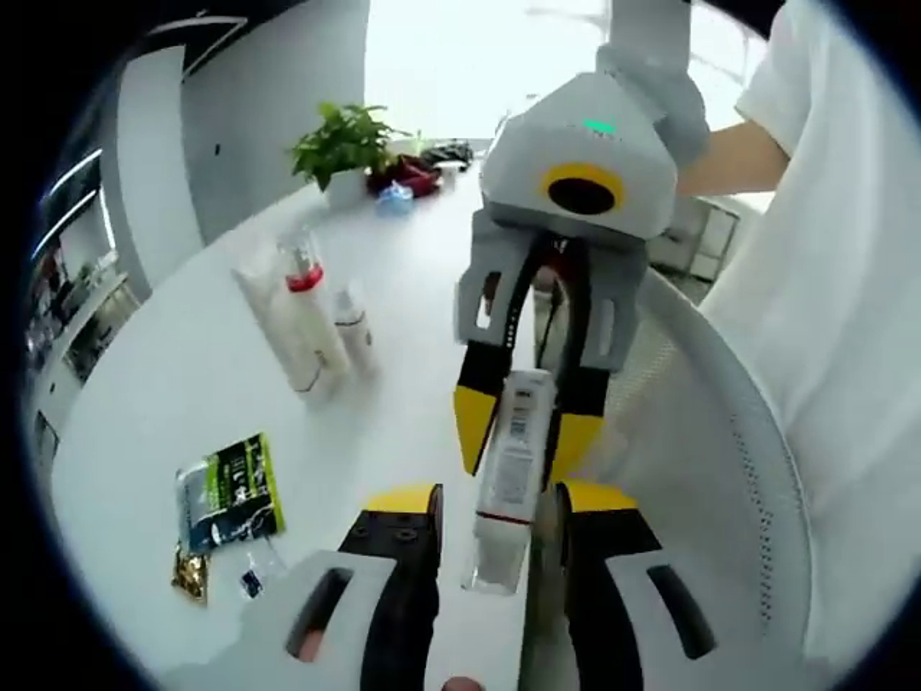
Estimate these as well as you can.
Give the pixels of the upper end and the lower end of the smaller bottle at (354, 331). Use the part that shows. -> (341, 288) and (370, 374)
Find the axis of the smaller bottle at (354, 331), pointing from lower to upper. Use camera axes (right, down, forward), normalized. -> x=-0.07, y=-0.77, z=-0.64
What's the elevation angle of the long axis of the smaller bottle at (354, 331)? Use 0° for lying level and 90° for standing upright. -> 86°.
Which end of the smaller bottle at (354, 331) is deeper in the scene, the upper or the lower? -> Lower.
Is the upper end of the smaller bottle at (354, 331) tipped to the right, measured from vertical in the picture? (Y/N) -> N
